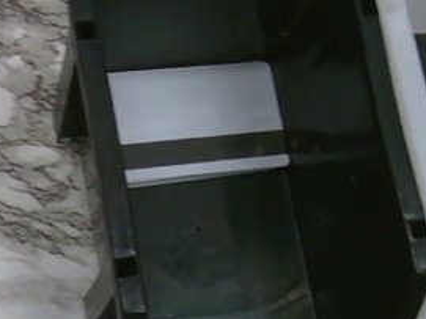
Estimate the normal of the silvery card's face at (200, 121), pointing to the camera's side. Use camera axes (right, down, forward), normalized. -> x=0.28, y=-0.41, z=-0.87
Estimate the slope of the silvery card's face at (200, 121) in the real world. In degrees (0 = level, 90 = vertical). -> 1 degree
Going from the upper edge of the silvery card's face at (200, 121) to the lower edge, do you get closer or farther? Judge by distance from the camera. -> Closer
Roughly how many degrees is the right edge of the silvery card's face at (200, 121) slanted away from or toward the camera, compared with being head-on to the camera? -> Away by 17 degrees
